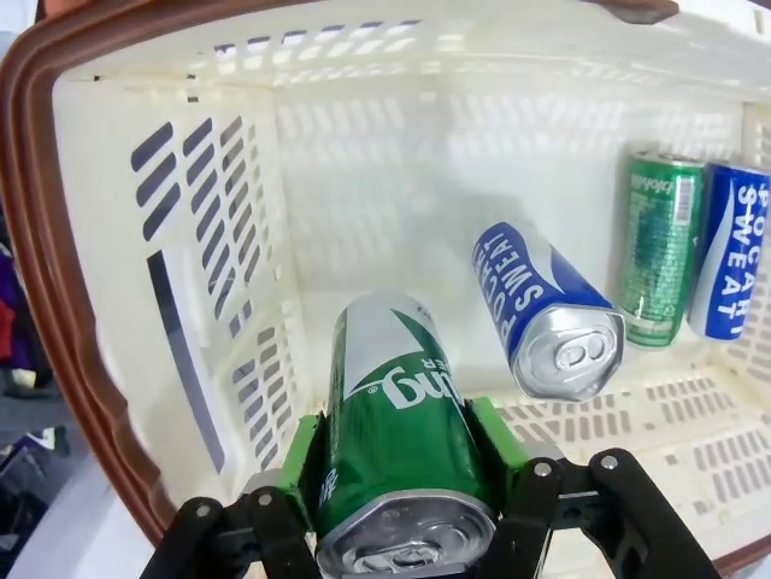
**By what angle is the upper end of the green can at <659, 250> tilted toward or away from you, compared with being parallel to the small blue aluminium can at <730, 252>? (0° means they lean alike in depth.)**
2° toward me

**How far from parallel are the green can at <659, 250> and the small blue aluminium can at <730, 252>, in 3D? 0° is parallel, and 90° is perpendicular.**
3°

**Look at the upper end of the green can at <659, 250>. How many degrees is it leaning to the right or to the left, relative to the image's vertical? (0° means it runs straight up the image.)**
6° to the right

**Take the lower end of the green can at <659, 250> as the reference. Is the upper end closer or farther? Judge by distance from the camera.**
closer

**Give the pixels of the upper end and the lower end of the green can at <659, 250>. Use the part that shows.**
<665, 153> and <645, 346>

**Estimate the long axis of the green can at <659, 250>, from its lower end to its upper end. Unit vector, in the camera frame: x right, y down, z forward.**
x=-0.09, y=-0.92, z=-0.37

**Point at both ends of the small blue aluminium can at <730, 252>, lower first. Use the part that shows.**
<711, 338> and <740, 164>

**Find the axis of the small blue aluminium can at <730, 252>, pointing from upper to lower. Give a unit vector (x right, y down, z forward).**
x=0.05, y=0.93, z=0.37

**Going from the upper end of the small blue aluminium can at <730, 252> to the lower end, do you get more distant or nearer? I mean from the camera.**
more distant

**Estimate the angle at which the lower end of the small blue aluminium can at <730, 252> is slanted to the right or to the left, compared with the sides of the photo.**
10° to the left

